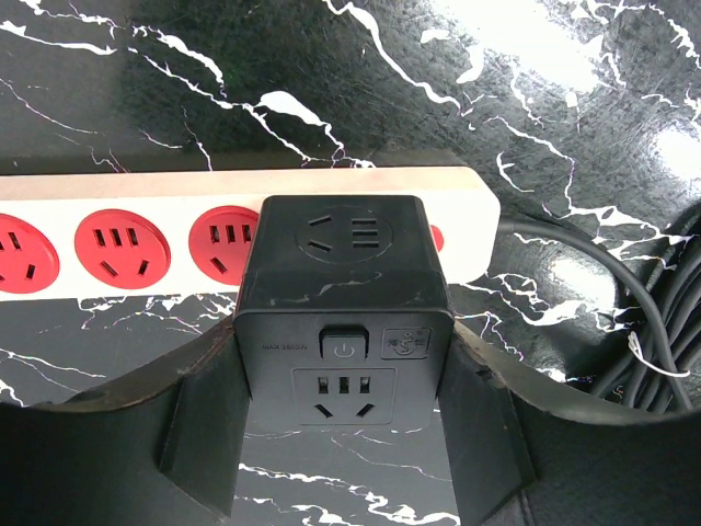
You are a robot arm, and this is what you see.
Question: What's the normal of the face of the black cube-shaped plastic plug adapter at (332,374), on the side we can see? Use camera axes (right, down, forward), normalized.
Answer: [0.00, 0.55, -0.83]

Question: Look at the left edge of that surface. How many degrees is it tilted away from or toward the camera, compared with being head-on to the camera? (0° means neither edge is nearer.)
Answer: 3° away from the camera.

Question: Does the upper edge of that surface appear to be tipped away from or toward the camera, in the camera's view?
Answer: Toward the camera.

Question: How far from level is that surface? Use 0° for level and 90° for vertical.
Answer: 5°.

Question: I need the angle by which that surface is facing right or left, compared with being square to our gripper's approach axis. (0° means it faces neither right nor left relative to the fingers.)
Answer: 0°.

